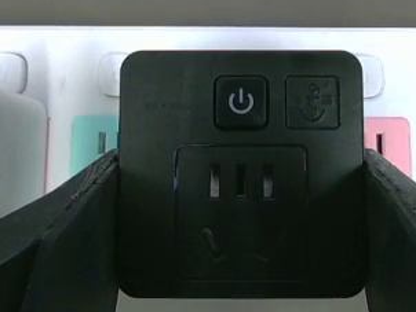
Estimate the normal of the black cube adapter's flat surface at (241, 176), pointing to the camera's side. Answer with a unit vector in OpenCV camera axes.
[-0.07, 0.03, -1.00]
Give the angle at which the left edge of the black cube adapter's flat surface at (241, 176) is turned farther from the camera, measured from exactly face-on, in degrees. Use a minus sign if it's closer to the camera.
0
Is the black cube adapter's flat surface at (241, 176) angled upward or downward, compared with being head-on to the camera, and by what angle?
4° downward
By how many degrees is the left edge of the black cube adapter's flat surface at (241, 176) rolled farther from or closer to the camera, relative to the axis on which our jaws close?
1° closer to the camera
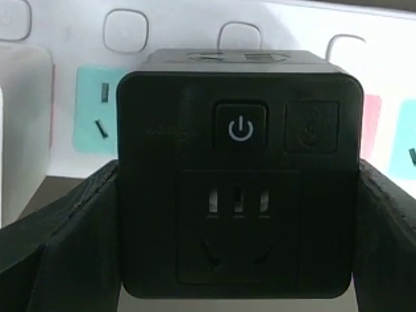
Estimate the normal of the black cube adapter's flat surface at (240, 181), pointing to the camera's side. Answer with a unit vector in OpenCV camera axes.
[-0.02, 0.22, -0.97]
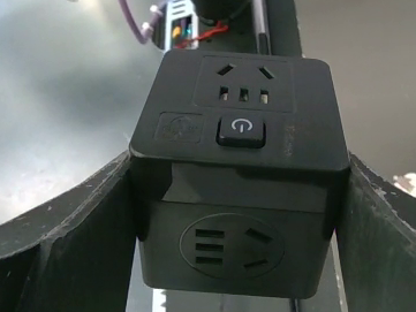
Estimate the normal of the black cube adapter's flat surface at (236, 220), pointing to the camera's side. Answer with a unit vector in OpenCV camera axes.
[-0.11, 0.65, -0.75]
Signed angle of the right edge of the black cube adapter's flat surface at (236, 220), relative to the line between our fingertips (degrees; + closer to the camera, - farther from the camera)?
2
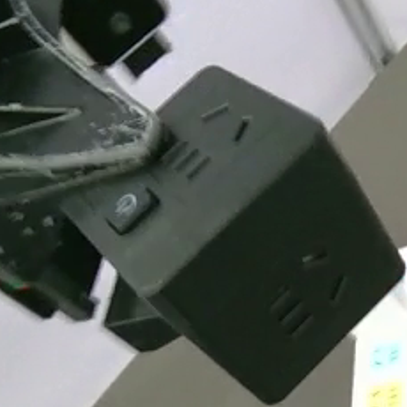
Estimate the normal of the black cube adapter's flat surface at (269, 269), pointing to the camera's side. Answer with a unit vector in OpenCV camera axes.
[0.46, 0.34, -0.82]
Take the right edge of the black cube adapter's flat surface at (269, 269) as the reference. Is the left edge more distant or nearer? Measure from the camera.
nearer
